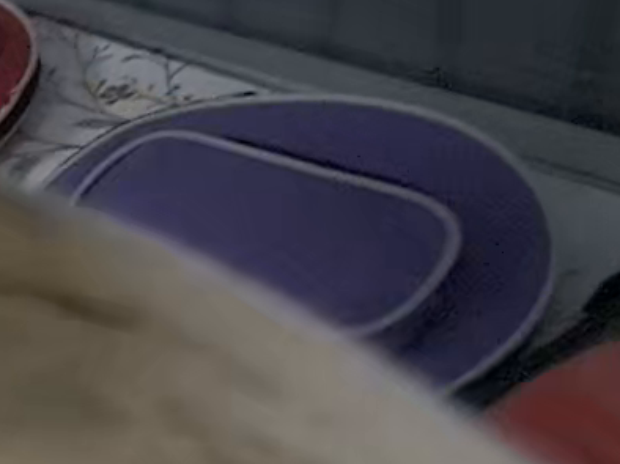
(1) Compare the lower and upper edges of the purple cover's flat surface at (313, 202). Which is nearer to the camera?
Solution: the lower edge
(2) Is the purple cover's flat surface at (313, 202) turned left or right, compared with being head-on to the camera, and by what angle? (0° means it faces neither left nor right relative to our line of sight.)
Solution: 5° left
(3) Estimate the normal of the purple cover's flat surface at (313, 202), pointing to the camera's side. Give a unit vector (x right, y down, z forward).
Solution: x=-0.05, y=-0.70, z=-0.71
